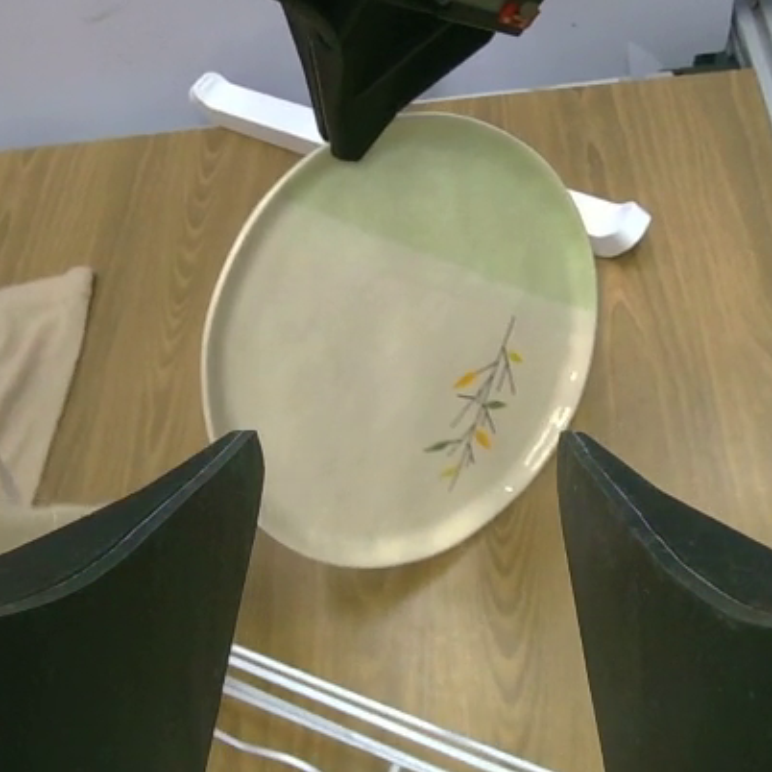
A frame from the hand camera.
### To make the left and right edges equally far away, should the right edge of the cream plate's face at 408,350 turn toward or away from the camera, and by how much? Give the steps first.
Normal (right, down, forward): (0.48, 0.30, -0.83)
Result: Turn it 31° toward the camera.

